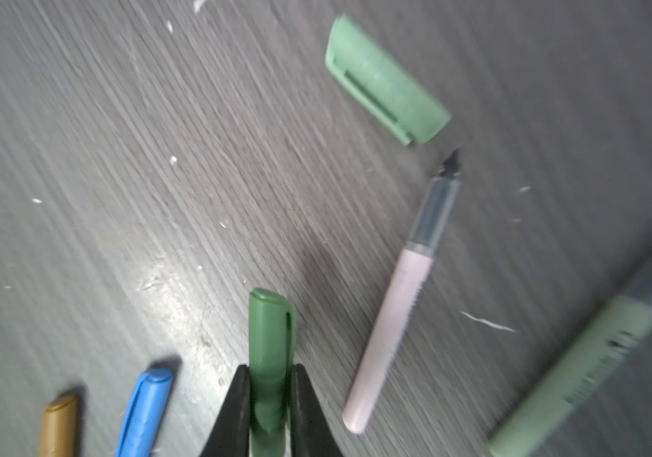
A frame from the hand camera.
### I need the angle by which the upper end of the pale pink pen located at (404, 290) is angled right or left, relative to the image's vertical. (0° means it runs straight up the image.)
Right by 21 degrees.

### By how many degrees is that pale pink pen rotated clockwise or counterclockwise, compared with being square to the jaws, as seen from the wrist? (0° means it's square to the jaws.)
Clockwise by 22 degrees.

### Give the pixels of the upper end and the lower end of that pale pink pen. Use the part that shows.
(459, 150) and (349, 430)

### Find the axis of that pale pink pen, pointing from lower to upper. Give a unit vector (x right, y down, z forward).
(0.35, -0.93, 0.01)

